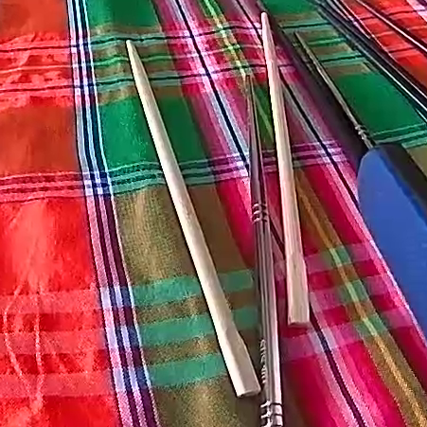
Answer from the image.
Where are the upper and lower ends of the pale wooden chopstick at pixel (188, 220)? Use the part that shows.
(128, 40) and (250, 396)

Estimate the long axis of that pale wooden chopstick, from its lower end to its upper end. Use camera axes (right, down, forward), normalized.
(-0.28, -0.74, 0.61)

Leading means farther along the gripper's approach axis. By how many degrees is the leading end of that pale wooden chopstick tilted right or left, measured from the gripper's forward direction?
11° left.

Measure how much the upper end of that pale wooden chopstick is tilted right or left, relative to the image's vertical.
19° left.

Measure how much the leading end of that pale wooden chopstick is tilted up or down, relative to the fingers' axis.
11° up.

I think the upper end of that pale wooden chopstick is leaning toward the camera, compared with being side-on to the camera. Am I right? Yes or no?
No.

